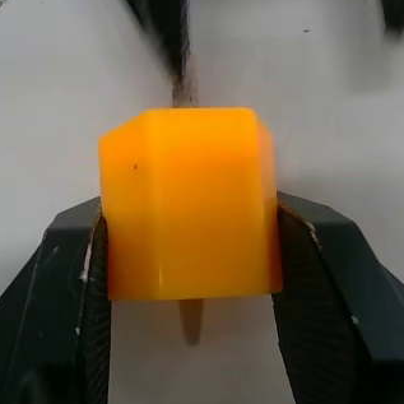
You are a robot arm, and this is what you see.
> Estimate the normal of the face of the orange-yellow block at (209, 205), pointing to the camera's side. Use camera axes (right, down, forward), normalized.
[0.23, -0.14, -0.96]
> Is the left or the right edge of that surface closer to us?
left
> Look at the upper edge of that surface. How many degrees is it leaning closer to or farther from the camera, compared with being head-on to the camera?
farther by 8°
